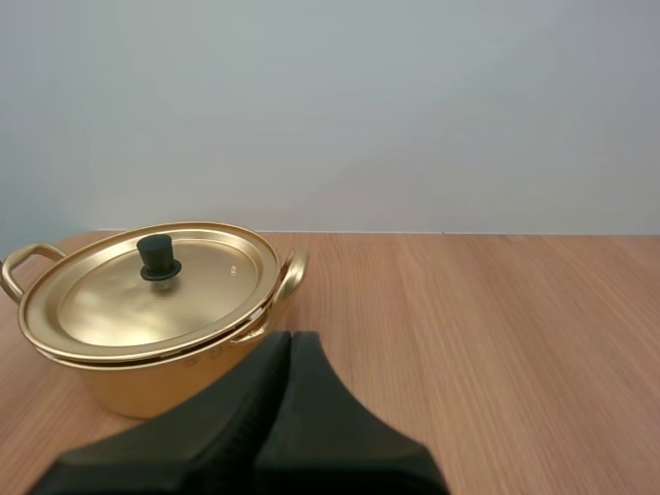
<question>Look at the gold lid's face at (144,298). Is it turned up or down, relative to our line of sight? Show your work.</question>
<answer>Normal (right, down, forward): (-0.02, -0.87, -0.49)
Result: up</answer>
